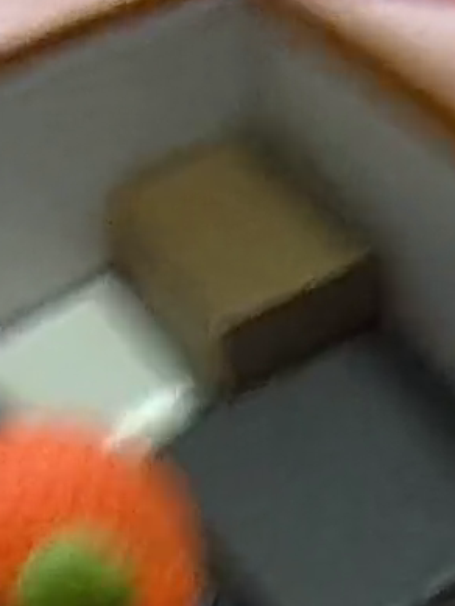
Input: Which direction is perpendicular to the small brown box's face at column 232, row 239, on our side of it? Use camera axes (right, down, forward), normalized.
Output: (-0.11, -0.66, -0.75)
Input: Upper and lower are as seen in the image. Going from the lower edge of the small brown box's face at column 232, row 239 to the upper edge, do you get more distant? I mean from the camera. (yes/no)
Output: Yes.
